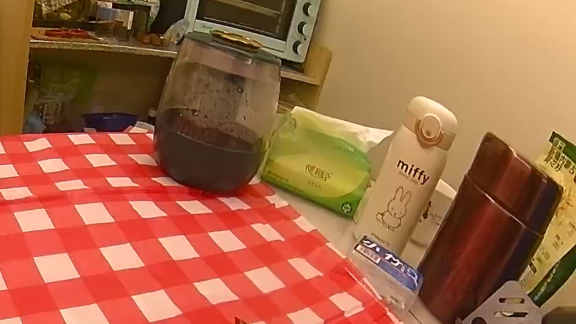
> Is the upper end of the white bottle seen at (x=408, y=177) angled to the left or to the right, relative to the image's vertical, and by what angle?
right by 24°
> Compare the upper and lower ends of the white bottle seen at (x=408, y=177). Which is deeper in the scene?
lower
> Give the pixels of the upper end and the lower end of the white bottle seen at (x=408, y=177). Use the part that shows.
(x=438, y=103) and (x=372, y=248)
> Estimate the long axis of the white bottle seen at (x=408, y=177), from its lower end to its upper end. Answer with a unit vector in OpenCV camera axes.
x=0.35, y=-0.88, z=-0.31
